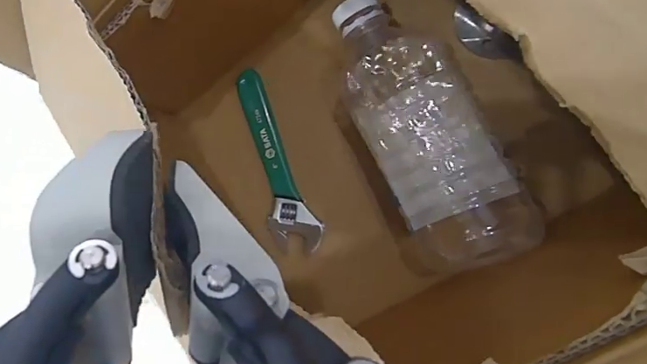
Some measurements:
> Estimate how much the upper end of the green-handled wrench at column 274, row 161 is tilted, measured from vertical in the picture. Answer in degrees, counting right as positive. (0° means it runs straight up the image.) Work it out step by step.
Ends: upper column 244, row 70; lower column 305, row 254
Result: -18
